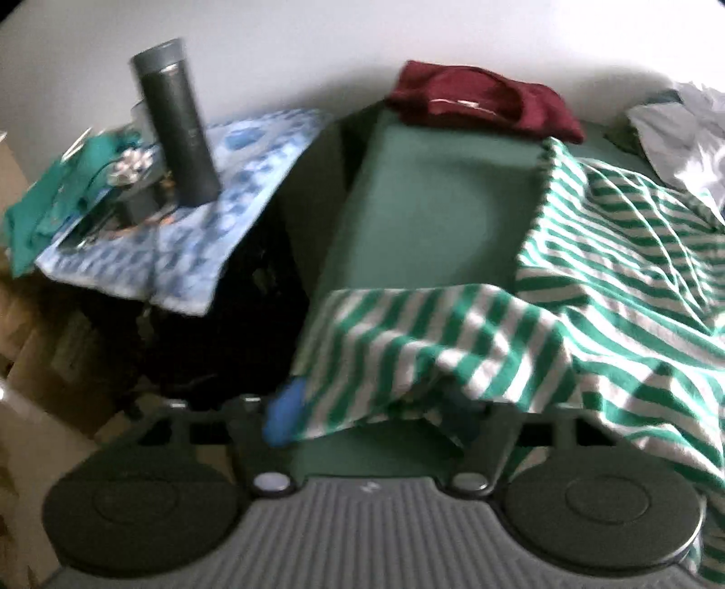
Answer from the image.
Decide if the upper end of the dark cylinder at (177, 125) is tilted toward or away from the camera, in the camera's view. toward
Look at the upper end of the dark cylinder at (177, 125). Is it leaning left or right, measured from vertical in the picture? left
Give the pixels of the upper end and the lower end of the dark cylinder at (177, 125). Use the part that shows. (154, 46) and (205, 204)
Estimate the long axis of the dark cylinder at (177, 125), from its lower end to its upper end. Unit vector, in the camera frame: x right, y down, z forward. (-0.09, -0.67, -0.74)
